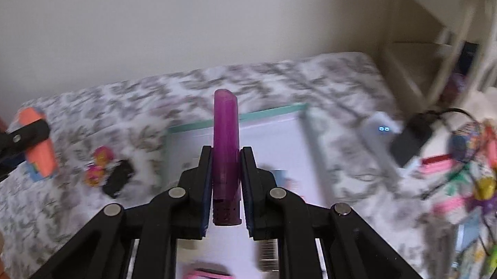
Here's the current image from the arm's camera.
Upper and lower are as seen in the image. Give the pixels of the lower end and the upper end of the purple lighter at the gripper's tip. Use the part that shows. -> (225, 225) and (226, 89)
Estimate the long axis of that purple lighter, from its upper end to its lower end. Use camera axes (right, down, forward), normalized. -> (0.03, 0.96, -0.27)
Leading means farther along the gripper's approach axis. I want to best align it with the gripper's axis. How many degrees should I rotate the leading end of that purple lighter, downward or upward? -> turn it 48 degrees downward
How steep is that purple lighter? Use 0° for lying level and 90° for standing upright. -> 16 degrees
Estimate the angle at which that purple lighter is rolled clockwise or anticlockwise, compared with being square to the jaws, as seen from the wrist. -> 1 degree clockwise
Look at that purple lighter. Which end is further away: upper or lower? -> the upper end
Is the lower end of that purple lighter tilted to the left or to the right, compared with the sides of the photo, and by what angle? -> 0 degrees
